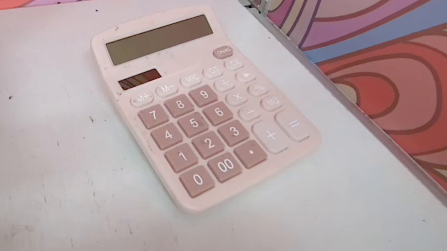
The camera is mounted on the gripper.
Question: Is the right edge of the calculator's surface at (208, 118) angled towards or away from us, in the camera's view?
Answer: Away.

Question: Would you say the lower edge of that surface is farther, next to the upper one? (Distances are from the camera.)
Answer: Nope.

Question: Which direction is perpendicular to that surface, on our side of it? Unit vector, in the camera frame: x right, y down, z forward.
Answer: x=0.29, y=-0.60, z=-0.75

